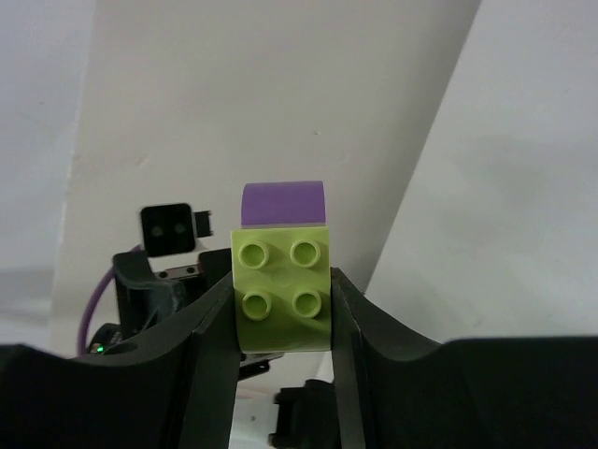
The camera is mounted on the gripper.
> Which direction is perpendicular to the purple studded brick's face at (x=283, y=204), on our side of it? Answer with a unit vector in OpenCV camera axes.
x=-0.05, y=-0.54, z=-0.84
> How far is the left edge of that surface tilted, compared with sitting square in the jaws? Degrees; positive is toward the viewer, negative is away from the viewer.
-2
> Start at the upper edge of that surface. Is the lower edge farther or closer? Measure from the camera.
closer
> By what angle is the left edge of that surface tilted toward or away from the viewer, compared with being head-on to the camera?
6 degrees away
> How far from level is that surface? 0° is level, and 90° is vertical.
71 degrees
